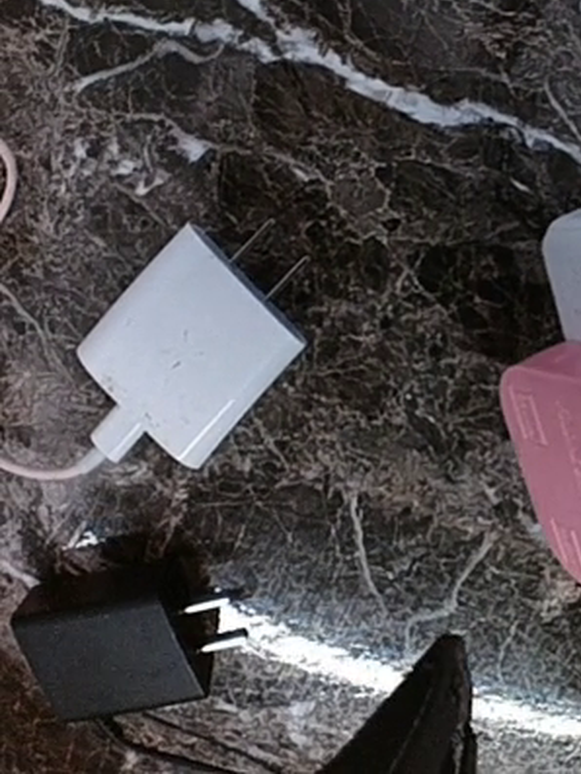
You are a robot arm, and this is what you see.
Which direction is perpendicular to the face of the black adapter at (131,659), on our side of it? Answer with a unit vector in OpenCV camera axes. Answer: [0.00, 0.19, -0.98]
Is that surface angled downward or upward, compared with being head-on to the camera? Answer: Downward.
